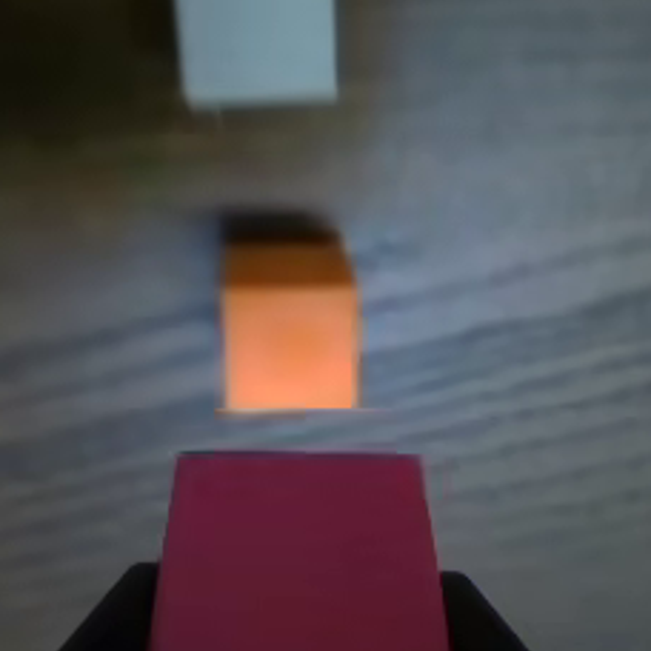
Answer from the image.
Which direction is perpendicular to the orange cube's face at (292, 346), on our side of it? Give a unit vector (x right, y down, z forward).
[0.09, 0.39, -0.92]

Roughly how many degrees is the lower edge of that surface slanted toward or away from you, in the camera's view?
Away from me by 24 degrees.

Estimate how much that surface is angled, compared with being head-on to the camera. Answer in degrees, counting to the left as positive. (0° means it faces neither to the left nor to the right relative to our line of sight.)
-3

